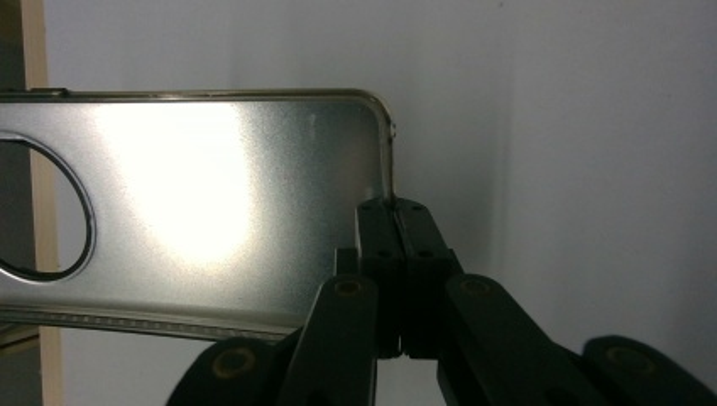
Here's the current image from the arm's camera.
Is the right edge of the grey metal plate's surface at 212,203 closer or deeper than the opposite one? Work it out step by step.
Normal (right, down, forward): [-0.17, 0.18, -0.97]
Result: Closer.
